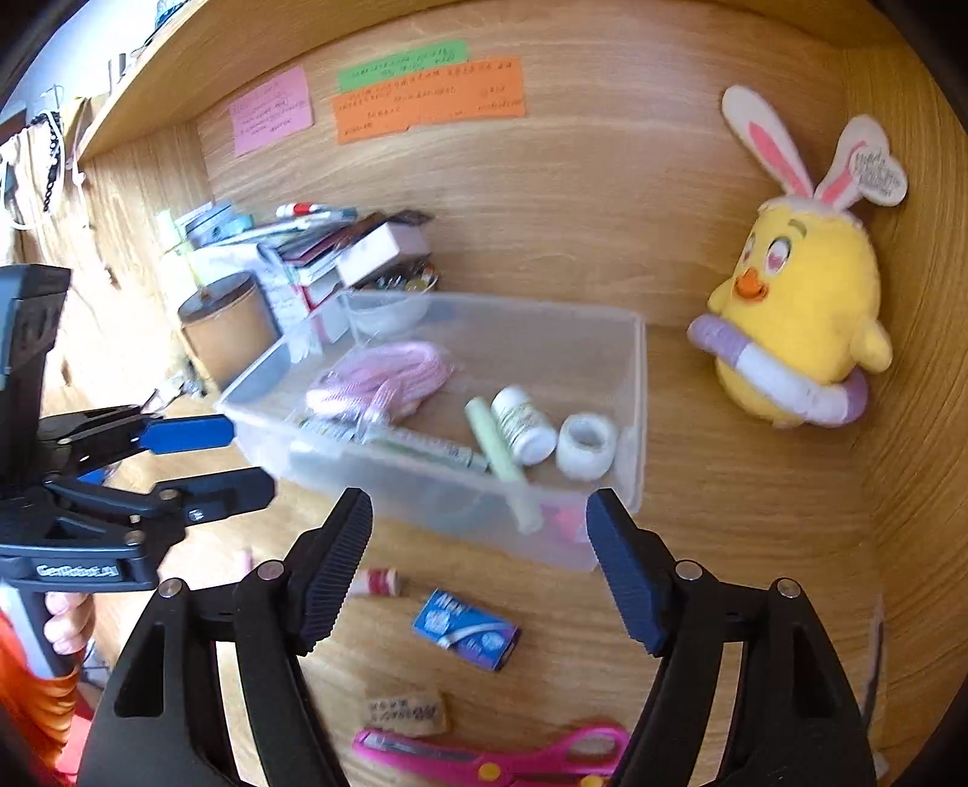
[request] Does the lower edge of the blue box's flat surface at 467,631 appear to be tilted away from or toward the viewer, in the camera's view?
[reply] toward the viewer
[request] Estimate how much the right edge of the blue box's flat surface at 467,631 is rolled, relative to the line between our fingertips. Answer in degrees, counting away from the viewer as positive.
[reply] -6
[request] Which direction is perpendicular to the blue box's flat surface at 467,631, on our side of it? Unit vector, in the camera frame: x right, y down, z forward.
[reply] x=-0.09, y=-0.75, z=-0.66
